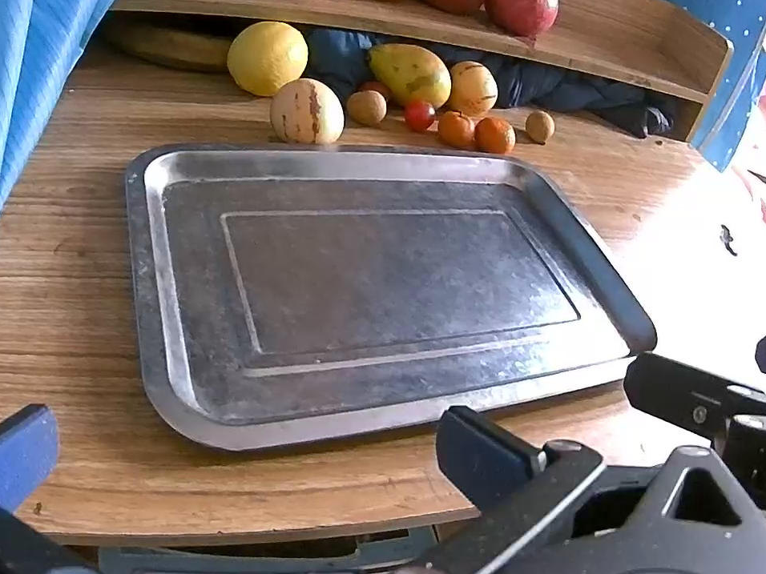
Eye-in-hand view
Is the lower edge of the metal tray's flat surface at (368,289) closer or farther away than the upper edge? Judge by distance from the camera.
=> Closer.
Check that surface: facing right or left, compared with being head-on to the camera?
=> Right.
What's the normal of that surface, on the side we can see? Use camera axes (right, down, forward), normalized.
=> (0.28, -0.69, -0.67)
